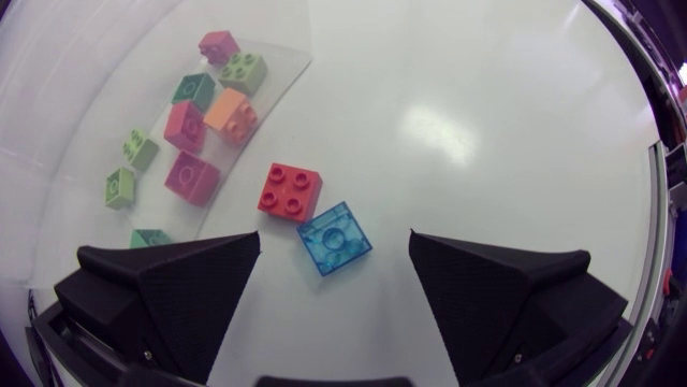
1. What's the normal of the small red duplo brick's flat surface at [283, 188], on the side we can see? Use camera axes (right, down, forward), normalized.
[-0.03, -0.23, -0.97]
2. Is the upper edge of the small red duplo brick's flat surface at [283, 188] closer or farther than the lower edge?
farther
